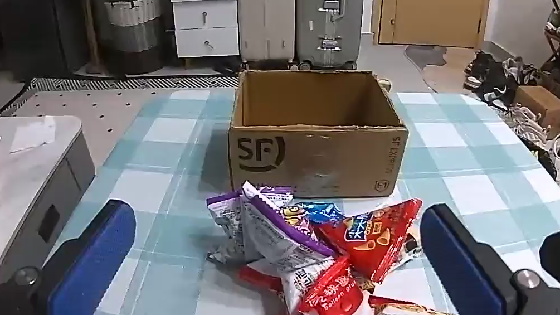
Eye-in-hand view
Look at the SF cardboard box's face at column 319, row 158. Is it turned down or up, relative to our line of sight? down
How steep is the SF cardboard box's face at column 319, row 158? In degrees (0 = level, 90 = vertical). 90°
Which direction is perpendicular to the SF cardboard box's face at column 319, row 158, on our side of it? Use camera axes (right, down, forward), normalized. (-0.04, 0.58, -0.81)
